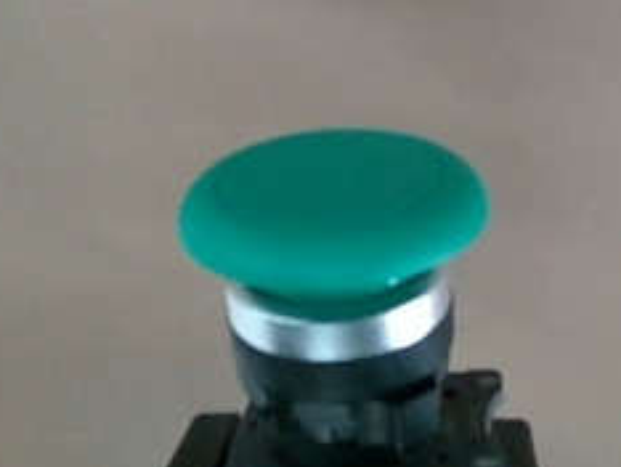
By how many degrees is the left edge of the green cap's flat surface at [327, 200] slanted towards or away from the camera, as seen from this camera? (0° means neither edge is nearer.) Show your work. Normal (right, down, forward): (-0.03, -0.82, -0.57)
Result: away from the camera by 3 deg
